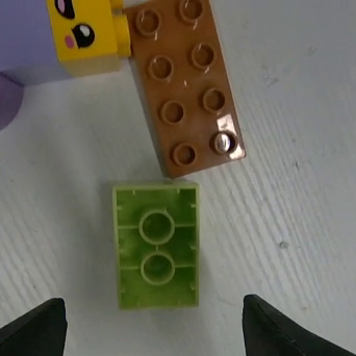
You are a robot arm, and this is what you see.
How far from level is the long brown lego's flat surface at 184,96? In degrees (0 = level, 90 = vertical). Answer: 0°
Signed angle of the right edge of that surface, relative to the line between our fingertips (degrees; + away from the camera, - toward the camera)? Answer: 4
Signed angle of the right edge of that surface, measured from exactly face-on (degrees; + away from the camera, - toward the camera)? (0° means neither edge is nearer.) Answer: 6
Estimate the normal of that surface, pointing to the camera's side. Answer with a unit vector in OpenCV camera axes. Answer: (0.09, 0.07, -0.99)
